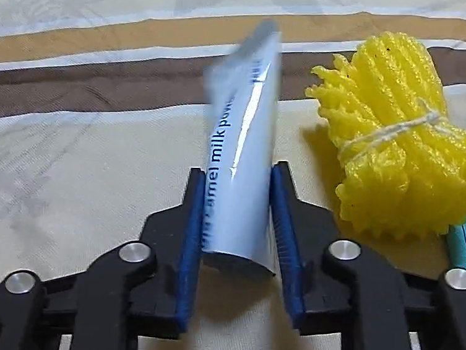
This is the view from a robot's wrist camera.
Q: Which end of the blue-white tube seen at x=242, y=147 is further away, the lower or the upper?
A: upper
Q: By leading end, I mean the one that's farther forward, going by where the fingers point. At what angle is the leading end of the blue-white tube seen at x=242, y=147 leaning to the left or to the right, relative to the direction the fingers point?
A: right by 6°
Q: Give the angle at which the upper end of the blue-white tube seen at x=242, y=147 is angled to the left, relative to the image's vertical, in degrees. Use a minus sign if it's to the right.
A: -5
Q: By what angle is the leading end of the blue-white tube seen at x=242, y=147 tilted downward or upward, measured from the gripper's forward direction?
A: up by 32°
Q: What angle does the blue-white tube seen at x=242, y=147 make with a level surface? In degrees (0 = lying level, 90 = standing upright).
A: 0°
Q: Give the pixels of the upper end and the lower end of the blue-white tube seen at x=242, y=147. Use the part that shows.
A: x=253, y=19 and x=230, y=273
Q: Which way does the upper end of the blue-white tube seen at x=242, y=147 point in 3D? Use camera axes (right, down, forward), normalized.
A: (0.09, -0.87, 0.48)
